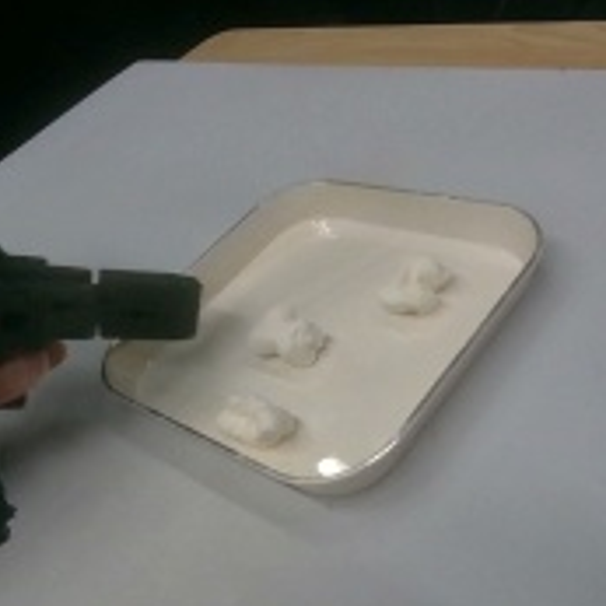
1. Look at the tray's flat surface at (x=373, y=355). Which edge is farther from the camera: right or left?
left
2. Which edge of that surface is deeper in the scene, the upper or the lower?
upper
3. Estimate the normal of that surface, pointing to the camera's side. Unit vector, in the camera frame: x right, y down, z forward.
x=-0.33, y=-0.73, z=-0.59
